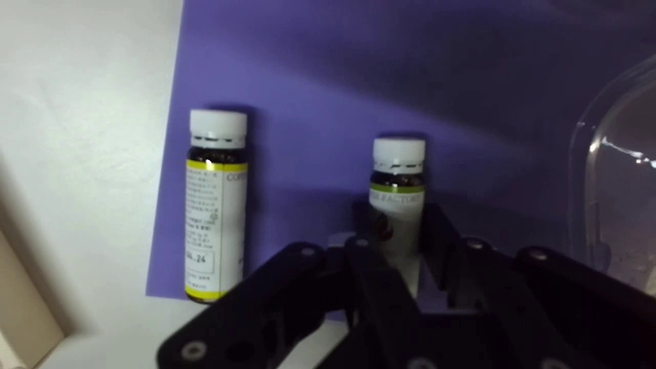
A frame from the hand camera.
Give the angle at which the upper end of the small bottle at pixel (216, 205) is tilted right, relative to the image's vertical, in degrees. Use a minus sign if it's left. 2
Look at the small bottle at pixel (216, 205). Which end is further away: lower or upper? Lower.
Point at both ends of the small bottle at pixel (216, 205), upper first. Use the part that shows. (219, 110) and (213, 303)
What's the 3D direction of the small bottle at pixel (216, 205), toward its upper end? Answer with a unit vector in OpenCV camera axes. [0.08, -0.99, -0.14]
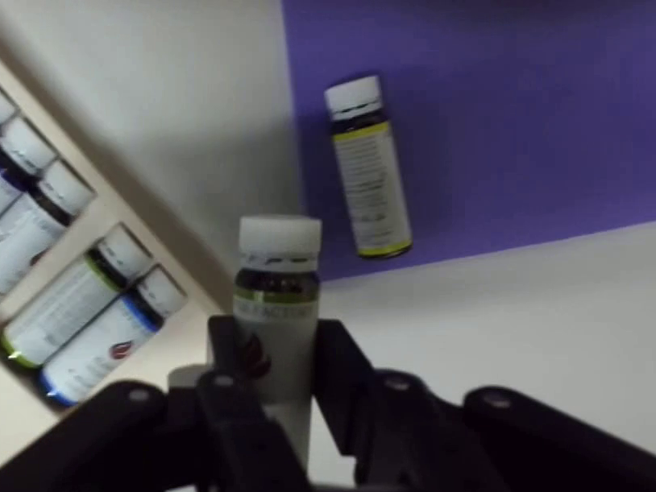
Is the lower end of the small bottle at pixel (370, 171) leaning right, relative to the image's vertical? Yep.
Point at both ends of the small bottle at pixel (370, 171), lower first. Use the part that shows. (385, 258) and (354, 80)
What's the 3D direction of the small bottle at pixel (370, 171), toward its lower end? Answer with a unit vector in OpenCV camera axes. [0.19, 0.96, 0.21]
